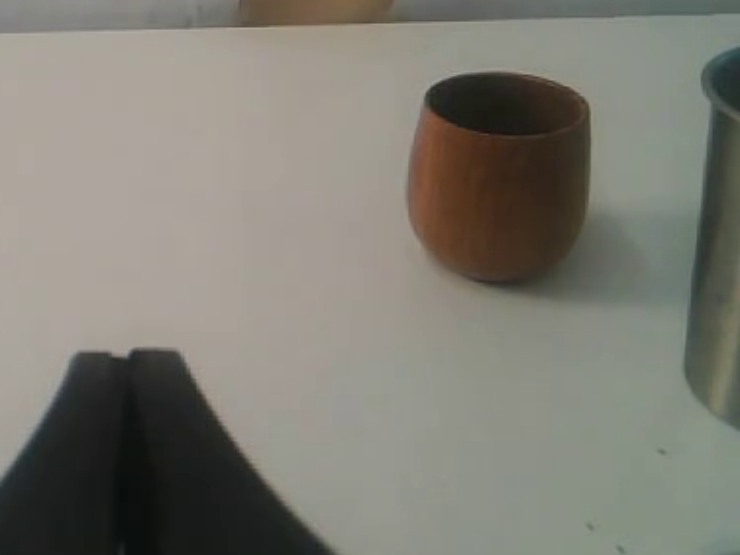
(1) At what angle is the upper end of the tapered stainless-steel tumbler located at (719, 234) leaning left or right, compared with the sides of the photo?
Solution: 3 degrees right
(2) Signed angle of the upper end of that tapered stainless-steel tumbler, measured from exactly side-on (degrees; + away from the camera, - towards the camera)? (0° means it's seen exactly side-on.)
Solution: -27
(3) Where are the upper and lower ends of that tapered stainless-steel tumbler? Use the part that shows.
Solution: (728, 50) and (709, 422)
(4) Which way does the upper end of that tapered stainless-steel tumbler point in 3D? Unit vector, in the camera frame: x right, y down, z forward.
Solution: [-0.06, -0.87, -0.49]
